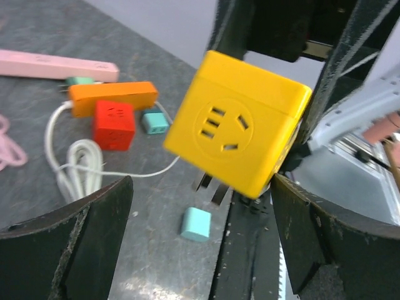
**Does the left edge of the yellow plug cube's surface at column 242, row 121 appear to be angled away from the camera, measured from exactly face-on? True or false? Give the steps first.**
Normal (right, down, forward): [-0.36, -0.04, -0.93]
Result: true

